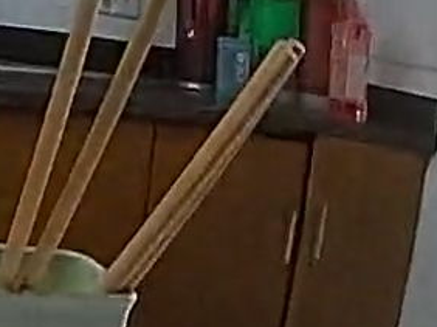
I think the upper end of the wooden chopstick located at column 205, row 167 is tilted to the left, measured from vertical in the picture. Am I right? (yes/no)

no

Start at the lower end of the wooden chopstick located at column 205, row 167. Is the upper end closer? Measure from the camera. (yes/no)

yes

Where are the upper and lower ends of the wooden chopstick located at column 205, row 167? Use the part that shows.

column 293, row 38 and column 112, row 294

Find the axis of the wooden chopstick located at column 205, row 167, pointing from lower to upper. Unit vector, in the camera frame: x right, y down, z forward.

x=0.60, y=-0.78, z=-0.16

